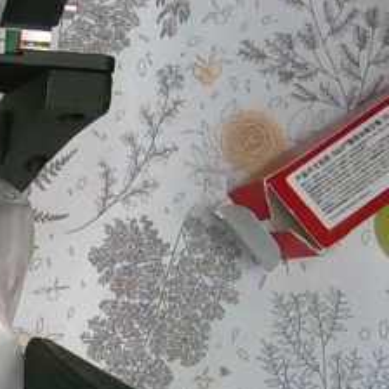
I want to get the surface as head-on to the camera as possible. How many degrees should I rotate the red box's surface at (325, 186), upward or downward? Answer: turn it downward by 18 degrees
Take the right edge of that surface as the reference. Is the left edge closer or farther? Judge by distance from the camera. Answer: closer
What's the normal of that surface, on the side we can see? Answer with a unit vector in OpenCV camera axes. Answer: x=0.39, y=-0.27, z=-0.88
